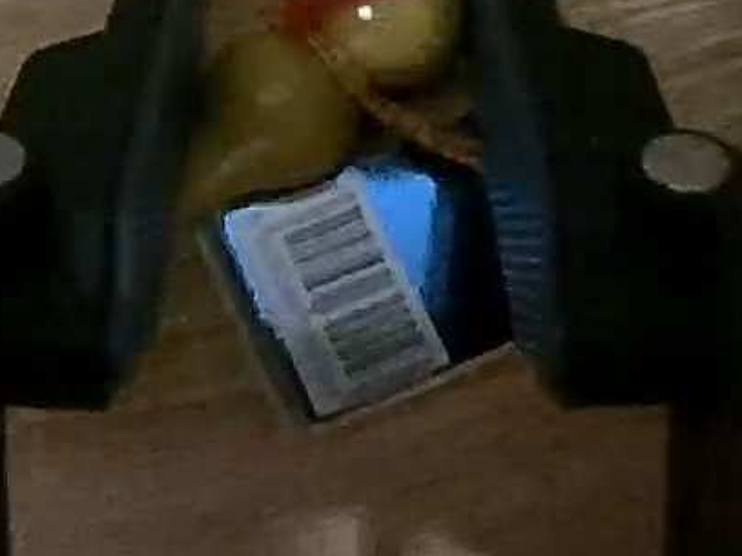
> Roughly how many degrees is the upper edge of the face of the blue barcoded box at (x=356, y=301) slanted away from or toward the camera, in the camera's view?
3 deg away
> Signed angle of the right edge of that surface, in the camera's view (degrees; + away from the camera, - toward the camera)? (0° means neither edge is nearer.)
1
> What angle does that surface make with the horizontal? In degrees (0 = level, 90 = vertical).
4 deg
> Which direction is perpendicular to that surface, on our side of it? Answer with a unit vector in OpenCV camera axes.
(0.03, -0.08, -1.00)
